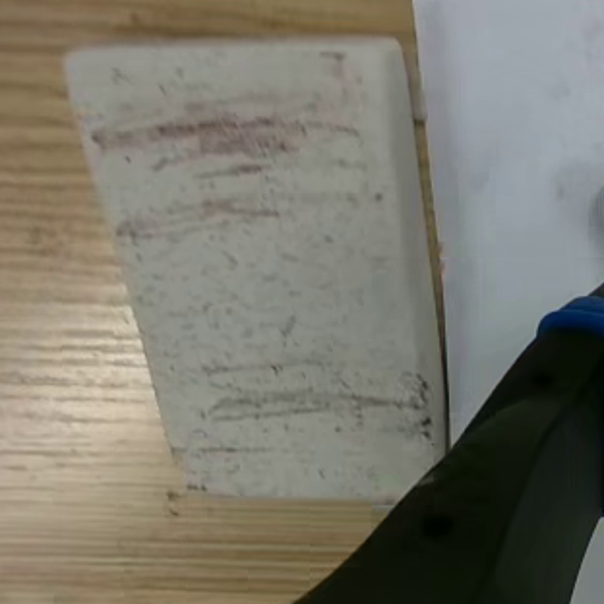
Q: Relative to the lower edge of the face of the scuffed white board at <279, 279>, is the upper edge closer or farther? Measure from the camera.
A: Closer
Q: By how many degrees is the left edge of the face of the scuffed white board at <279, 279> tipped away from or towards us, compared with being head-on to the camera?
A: 26° away from us
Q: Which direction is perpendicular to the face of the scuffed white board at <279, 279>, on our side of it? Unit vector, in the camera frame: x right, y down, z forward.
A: x=-0.39, y=0.39, z=-0.83
